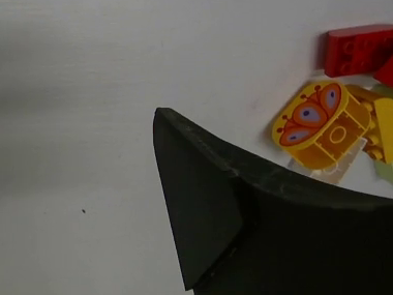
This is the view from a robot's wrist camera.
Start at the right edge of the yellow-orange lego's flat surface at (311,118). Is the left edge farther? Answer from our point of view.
Yep.

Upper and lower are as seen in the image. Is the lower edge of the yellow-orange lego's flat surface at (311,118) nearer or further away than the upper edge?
Nearer.

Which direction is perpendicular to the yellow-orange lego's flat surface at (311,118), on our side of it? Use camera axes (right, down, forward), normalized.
(-0.61, -0.47, -0.64)

